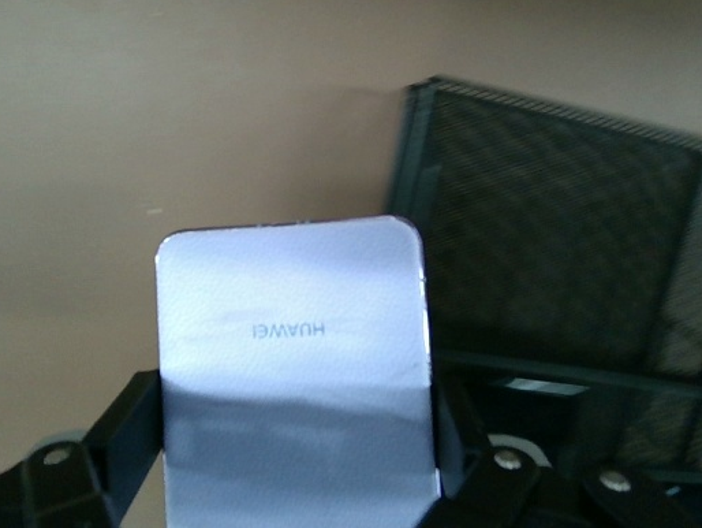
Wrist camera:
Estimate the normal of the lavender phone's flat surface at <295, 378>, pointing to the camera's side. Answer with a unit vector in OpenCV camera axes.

(-0.01, -0.01, -1.00)

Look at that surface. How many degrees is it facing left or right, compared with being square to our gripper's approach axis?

2° left.

